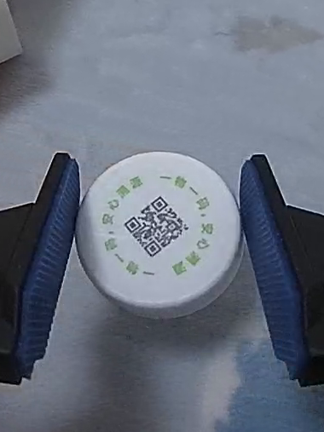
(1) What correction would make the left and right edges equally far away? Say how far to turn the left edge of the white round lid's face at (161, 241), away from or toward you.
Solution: turn it toward me by 12 deg
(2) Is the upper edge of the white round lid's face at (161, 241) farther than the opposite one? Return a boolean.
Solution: true
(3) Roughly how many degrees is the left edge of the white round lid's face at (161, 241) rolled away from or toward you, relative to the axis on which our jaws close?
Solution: away by 12 deg
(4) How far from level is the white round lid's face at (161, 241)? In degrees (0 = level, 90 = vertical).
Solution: 9 deg
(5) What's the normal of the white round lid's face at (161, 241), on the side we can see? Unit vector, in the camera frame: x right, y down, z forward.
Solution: [-0.20, -0.19, -0.96]
